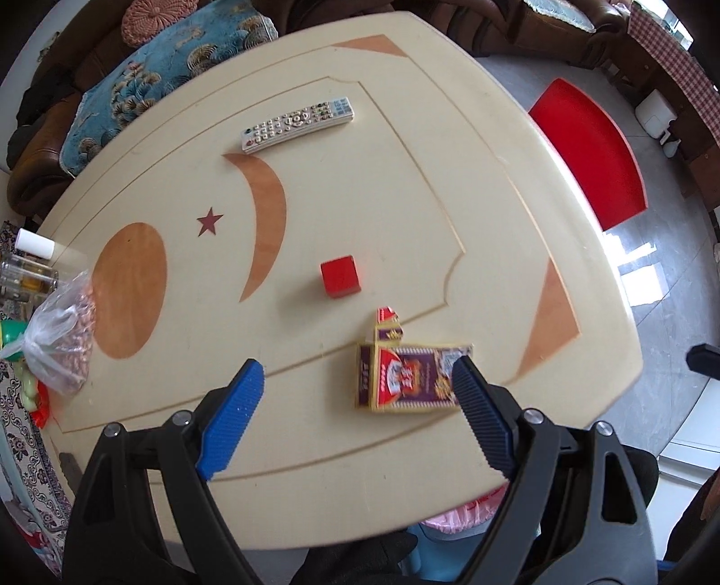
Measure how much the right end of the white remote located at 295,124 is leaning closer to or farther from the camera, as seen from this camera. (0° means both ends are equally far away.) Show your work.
Ends: right 352,107; left 241,146
Axis, left to right (right, down, forward): x=0.95, y=-0.32, z=-0.01
Result: Closer by 2°
